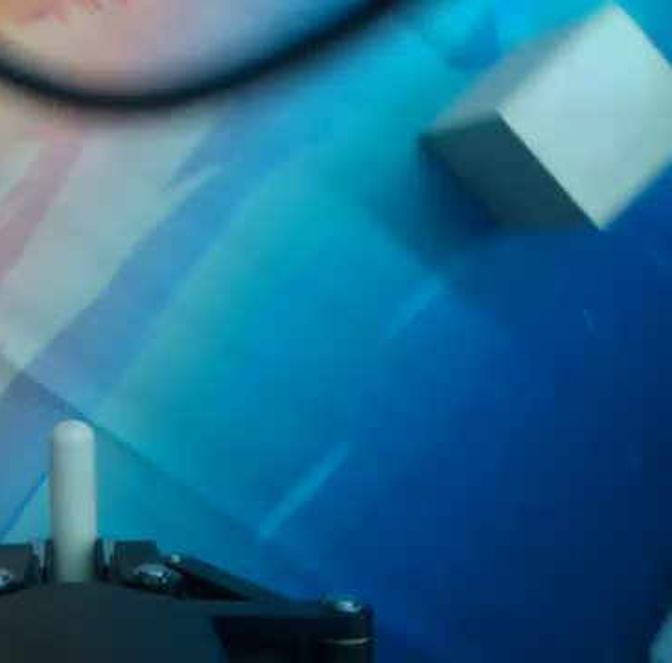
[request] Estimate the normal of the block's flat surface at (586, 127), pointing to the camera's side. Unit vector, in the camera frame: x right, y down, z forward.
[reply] (0.36, 0.10, -0.93)
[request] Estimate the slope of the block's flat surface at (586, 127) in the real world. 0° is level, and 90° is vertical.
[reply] 2 deg
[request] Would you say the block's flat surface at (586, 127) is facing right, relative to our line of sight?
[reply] yes
